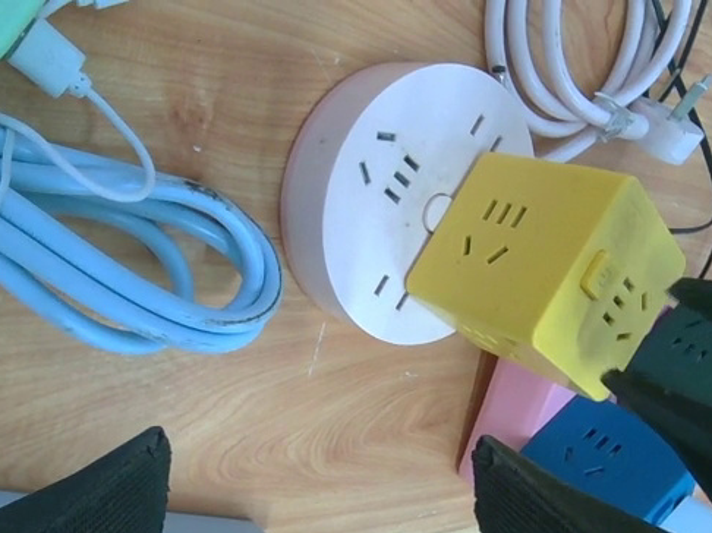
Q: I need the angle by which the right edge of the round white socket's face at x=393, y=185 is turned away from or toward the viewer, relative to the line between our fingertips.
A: 33° away.
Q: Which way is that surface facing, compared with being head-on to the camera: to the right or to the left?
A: Right.
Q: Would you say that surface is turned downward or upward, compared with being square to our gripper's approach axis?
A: Up.
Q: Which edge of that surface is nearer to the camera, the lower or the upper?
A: Upper.
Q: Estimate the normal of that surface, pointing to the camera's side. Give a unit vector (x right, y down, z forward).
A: [0.58, 0.24, -0.78]
